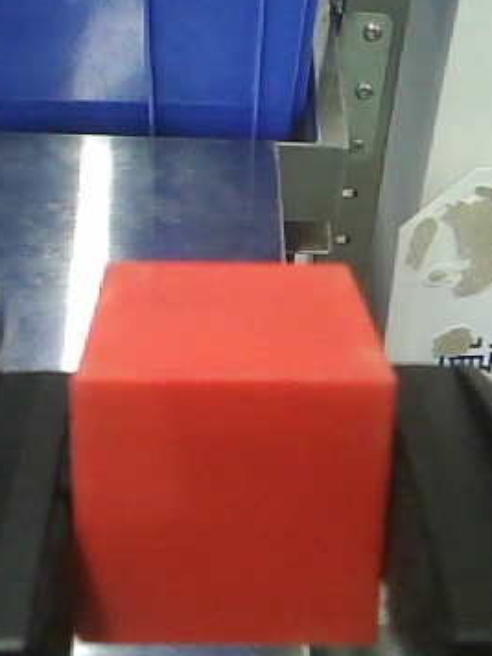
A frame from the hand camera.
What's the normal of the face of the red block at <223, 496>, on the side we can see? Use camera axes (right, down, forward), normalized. x=0.09, y=0.42, z=-0.90
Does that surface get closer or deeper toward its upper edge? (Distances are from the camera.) Closer.
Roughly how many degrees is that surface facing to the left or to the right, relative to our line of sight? 4° right.
